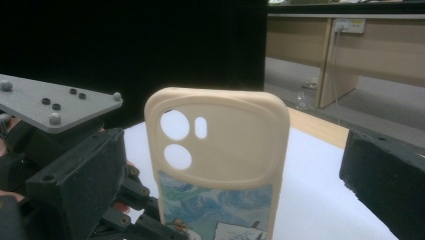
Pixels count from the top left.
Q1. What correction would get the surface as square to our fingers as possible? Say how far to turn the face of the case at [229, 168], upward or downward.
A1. Turn it up by 6 deg

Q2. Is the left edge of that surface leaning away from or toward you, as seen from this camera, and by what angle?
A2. Away by 8 deg

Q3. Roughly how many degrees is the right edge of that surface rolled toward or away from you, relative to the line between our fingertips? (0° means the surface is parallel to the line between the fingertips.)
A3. Toward by 10 deg

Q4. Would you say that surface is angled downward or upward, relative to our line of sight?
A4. Down

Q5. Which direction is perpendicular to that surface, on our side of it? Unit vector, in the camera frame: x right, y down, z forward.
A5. x=-0.17, y=0.40, z=-0.90

